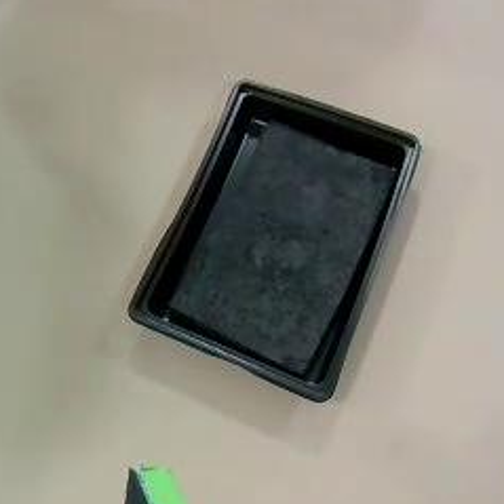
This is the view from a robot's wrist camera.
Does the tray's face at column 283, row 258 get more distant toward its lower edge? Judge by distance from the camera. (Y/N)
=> N
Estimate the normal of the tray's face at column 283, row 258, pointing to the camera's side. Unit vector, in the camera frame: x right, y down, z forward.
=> x=-0.02, y=-0.39, z=-0.92
